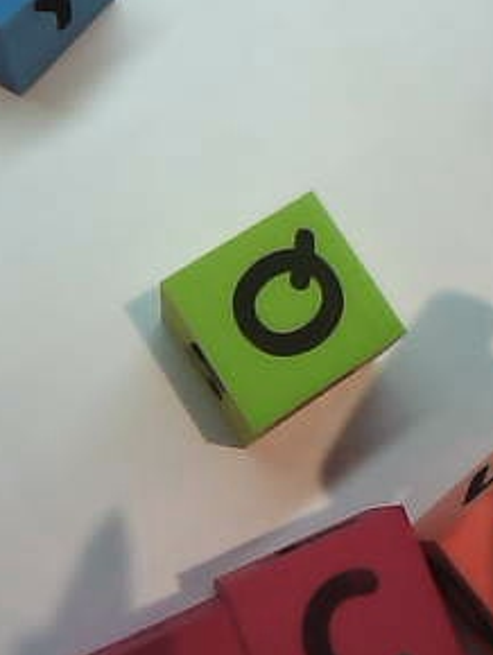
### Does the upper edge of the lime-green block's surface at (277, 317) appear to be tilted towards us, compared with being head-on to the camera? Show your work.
Normal (right, down, forward): (0.07, -0.18, -0.98)
Result: No.

